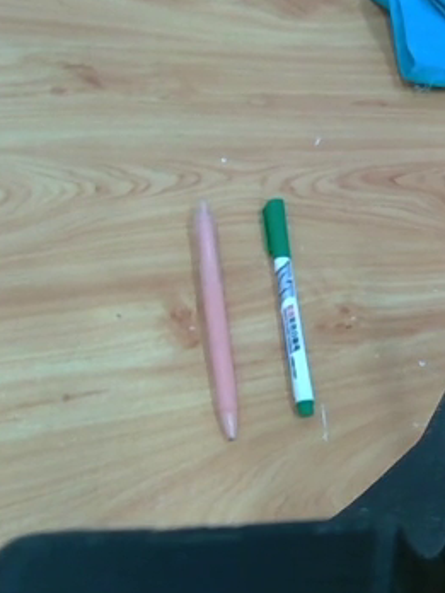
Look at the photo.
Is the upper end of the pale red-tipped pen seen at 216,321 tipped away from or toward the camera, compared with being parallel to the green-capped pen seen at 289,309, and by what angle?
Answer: toward by 3 deg
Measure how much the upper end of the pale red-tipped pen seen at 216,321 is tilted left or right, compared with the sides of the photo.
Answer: left by 7 deg
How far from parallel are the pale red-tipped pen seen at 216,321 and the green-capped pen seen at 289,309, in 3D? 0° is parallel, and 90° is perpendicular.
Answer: 3 deg
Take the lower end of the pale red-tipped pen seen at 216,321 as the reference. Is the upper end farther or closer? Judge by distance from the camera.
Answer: farther
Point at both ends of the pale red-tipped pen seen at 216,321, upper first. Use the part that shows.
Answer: 202,201 and 230,439
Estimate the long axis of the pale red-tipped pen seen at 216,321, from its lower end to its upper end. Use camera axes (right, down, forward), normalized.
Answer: [-0.10, -0.91, 0.39]
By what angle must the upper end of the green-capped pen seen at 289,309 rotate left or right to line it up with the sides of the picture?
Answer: turn it right by 10 deg
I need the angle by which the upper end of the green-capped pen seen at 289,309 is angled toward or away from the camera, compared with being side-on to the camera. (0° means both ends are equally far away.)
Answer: away by 25 deg
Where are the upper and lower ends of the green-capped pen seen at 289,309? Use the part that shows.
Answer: 271,199 and 308,416
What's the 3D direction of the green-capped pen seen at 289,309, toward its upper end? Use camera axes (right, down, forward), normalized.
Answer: [-0.10, -0.89, 0.45]
